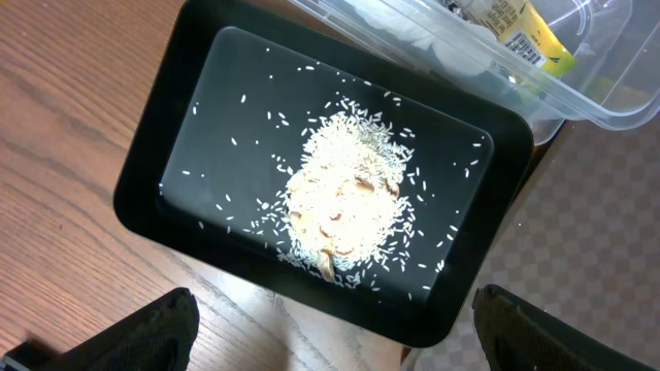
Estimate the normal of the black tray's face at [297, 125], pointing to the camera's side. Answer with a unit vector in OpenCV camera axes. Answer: [-0.04, 0.07, -1.00]
